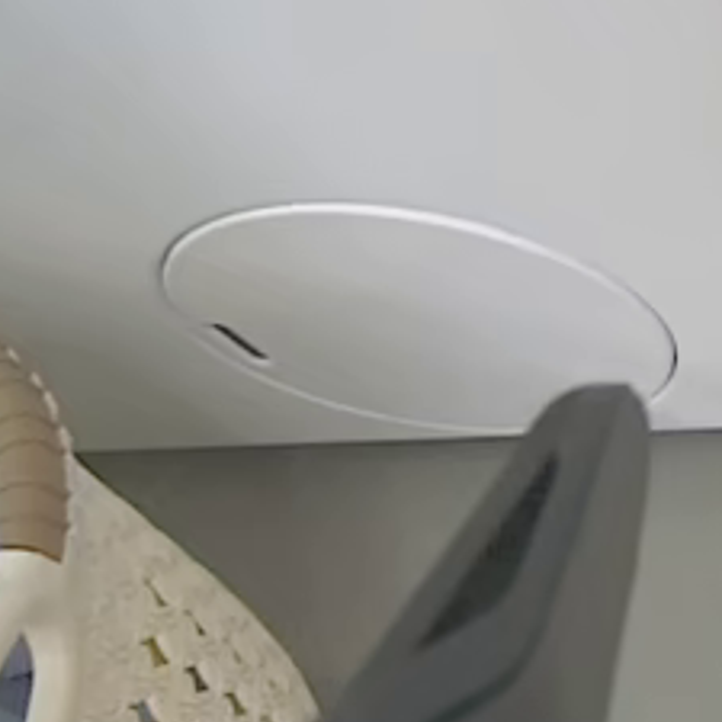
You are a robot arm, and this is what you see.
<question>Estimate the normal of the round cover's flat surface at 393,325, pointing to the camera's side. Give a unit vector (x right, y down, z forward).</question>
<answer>x=-0.22, y=0.91, z=-0.36</answer>
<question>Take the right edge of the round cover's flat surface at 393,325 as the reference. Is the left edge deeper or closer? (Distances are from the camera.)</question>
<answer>deeper</answer>
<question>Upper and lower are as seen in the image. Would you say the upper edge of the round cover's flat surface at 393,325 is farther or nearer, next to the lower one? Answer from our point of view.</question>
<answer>nearer</answer>
